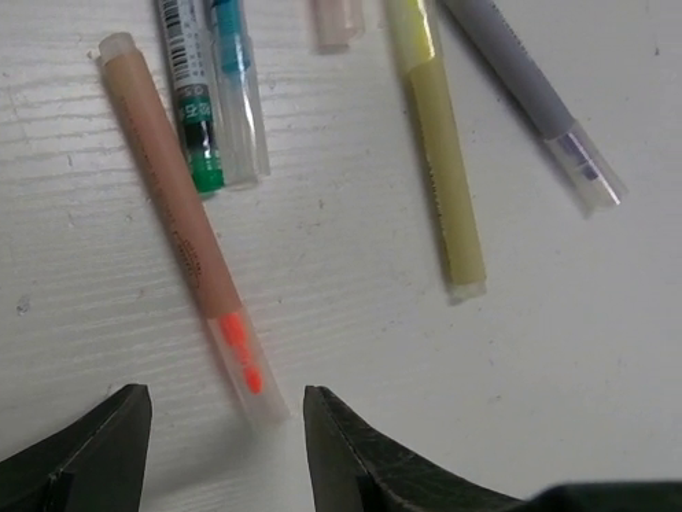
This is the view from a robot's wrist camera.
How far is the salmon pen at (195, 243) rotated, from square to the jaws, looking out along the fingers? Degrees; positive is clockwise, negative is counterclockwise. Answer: -27
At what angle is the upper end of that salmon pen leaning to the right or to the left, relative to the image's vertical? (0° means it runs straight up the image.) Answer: 23 deg left
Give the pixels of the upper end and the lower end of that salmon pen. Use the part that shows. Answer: (108, 36) and (271, 424)
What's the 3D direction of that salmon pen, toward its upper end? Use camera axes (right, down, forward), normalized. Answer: (-0.35, -0.93, -0.13)
